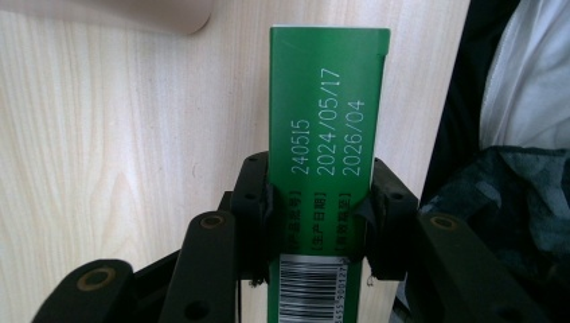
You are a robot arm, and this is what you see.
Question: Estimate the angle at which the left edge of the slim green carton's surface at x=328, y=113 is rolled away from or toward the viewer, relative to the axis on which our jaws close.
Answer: 3° away from the viewer

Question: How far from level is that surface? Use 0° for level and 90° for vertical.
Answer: 2°

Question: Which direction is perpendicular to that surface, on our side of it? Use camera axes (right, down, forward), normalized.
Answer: (-0.05, 0.26, -0.97)

